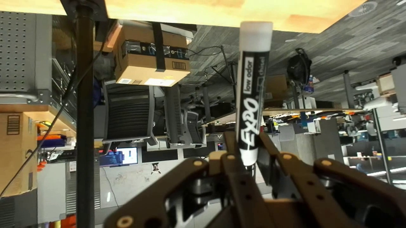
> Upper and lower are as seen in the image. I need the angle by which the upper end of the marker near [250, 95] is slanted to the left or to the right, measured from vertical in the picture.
right by 4 degrees
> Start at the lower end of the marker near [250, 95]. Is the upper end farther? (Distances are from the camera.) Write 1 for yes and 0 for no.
0
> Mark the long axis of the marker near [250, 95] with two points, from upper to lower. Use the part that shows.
[255, 21] and [245, 166]
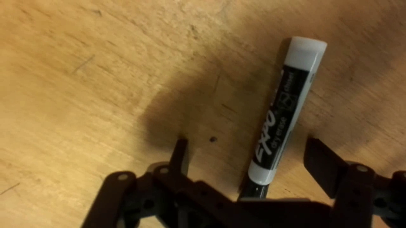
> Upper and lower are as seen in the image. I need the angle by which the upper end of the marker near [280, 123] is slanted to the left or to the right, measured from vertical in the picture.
right by 21 degrees
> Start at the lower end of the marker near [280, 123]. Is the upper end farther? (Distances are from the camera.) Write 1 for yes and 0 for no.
0
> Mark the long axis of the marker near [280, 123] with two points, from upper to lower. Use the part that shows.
[313, 39] and [250, 203]
